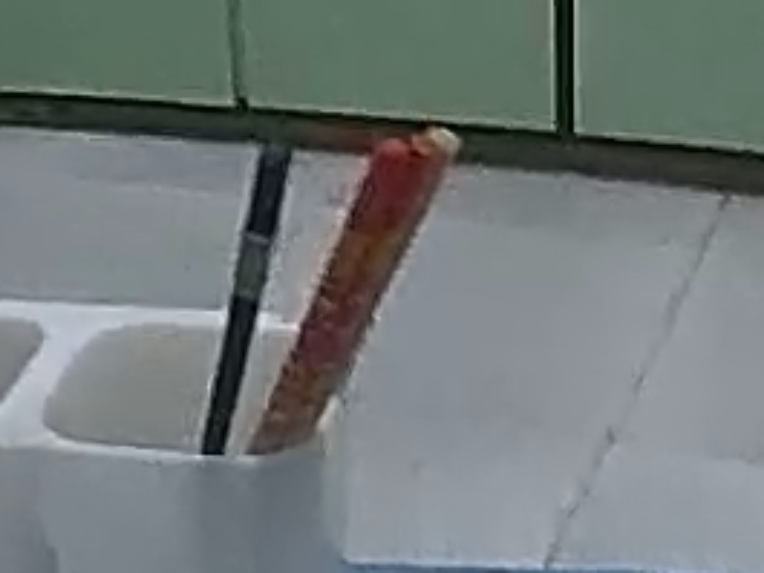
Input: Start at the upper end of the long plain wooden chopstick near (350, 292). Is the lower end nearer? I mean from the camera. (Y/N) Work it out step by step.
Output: Ends: lower (271, 462); upper (428, 121)
Axis, upper to lower (right, down, forward): (-0.31, 0.64, 0.70)
Result: N
